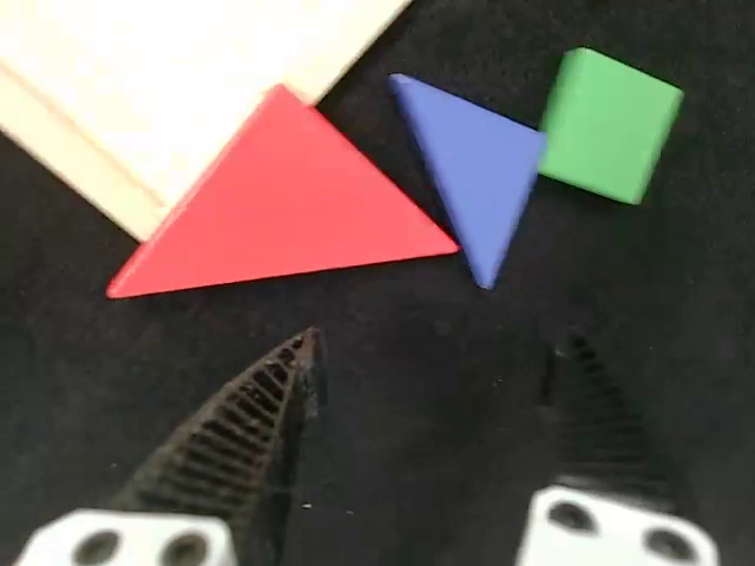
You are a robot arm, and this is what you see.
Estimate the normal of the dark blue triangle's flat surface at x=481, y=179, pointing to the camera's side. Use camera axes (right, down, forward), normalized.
(0.22, 0.29, -0.93)
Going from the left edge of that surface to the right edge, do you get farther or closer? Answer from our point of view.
Farther
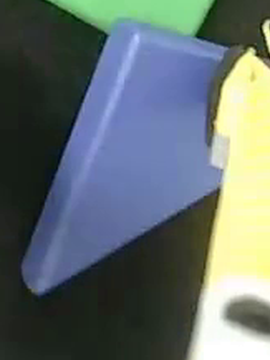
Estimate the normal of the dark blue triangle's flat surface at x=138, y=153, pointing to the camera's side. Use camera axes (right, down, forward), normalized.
(0.32, 0.43, -0.84)
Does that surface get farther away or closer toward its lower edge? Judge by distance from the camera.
Farther away
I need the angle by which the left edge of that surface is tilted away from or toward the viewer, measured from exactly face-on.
Toward by 21 degrees
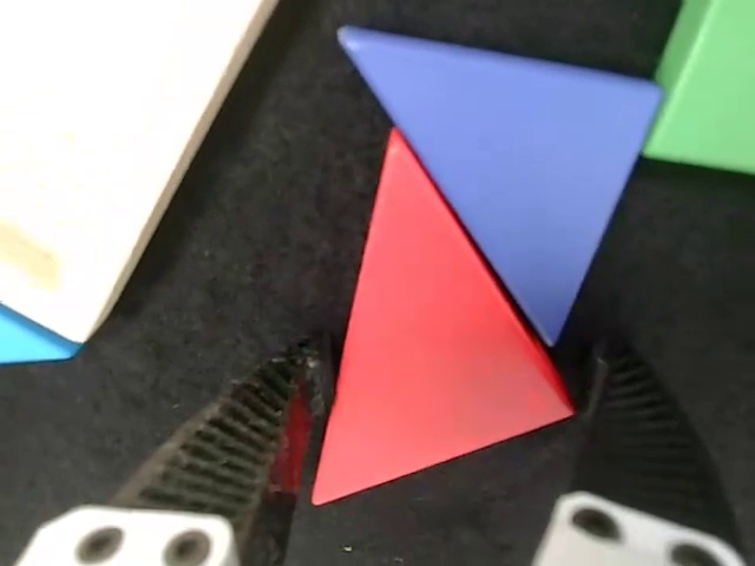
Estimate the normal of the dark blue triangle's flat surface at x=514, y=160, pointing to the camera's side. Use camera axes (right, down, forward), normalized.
(-0.07, 0.53, -0.85)
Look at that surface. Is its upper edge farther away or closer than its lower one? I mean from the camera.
Closer
